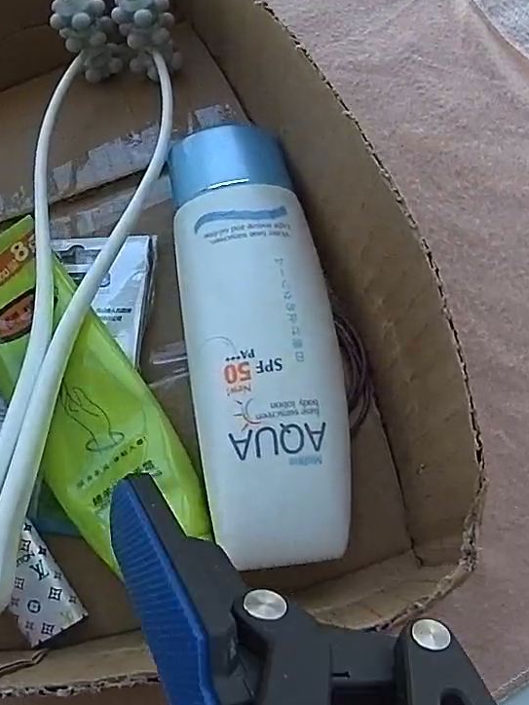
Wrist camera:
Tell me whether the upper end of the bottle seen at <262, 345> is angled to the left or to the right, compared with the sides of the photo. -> To the left.
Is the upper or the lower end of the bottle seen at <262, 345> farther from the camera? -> The upper end.
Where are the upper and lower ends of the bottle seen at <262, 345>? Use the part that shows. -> <215, 127> and <281, 566>
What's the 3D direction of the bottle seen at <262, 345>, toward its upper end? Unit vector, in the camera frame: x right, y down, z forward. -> (-0.15, -0.93, 0.34)
